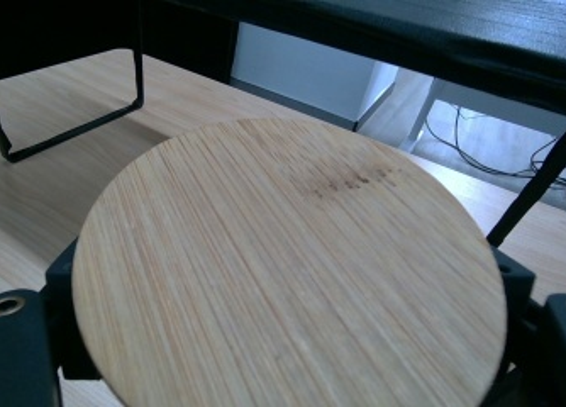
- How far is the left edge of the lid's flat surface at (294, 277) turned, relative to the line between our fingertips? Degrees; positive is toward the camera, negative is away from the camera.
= -1
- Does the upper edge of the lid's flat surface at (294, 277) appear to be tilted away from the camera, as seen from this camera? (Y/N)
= Y
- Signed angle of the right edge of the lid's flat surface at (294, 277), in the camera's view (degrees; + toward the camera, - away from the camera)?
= -8
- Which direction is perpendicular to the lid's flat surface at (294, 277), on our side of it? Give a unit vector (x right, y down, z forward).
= x=0.09, y=-0.65, z=-0.75
